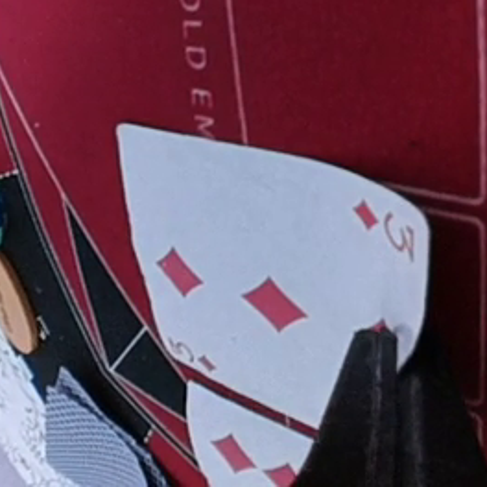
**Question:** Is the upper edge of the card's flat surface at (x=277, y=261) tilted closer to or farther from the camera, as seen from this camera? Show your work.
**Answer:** Normal (right, down, forward): x=-0.72, y=0.37, z=-0.59
Result: Closer

